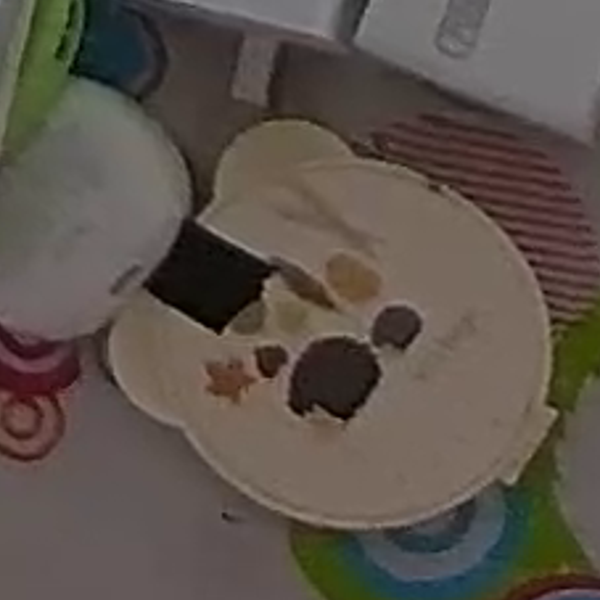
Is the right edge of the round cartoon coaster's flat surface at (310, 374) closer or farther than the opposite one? closer
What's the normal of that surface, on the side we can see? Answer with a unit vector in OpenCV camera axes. [-0.21, -0.02, -0.98]
